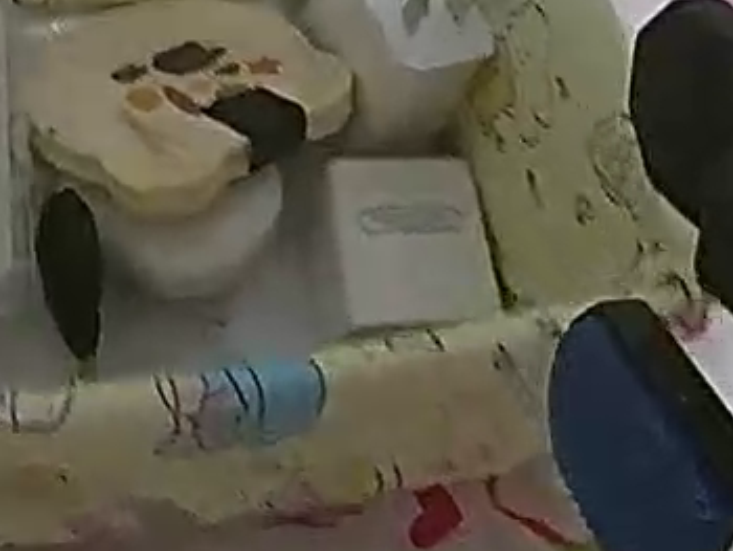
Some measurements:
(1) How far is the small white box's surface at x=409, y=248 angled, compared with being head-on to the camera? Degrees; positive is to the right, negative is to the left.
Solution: 17
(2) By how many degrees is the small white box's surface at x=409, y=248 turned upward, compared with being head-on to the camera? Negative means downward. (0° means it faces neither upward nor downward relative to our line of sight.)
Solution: 28
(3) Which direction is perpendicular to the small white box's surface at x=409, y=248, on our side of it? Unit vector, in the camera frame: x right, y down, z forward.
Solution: (0.24, -0.43, -0.87)
